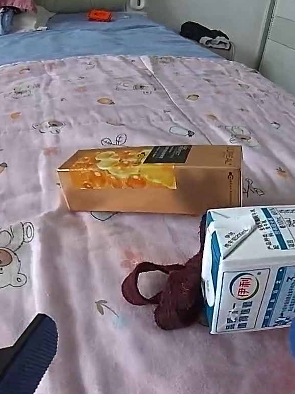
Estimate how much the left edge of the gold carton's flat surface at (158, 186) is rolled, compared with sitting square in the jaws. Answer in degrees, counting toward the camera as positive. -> -11
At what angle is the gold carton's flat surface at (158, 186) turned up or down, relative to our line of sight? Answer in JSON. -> {"direction": "down", "degrees": 32}
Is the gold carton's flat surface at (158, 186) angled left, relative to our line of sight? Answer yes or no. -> yes
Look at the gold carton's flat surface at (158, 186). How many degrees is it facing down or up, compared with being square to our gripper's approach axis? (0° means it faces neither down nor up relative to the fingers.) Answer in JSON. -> {"direction": "down", "degrees": 25}
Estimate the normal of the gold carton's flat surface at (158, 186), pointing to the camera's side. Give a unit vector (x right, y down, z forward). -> [-0.25, 0.55, -0.80]
